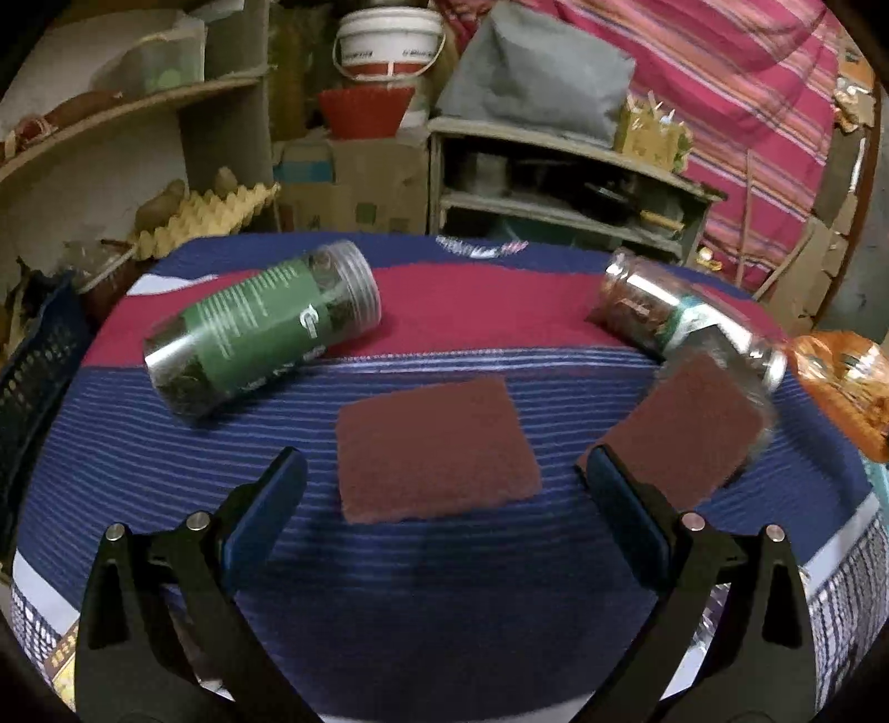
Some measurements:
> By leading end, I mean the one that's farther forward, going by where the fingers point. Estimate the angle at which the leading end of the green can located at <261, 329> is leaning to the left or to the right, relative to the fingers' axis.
51° to the right
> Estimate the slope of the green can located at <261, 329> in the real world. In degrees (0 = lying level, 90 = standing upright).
1°
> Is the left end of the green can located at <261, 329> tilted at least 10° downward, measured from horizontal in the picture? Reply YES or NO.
YES
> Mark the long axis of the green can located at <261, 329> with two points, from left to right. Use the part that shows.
<155, 389> and <373, 276>
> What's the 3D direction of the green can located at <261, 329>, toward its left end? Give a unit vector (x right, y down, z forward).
(-0.73, 0.46, -0.50)
